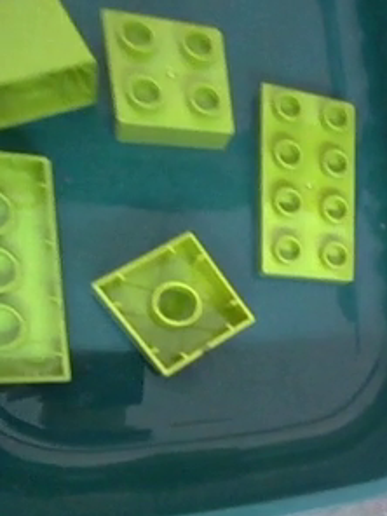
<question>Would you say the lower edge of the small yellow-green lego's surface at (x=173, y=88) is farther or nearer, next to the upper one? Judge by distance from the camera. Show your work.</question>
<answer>Normal (right, down, forward): [0.15, -0.13, -0.98]
Result: nearer</answer>
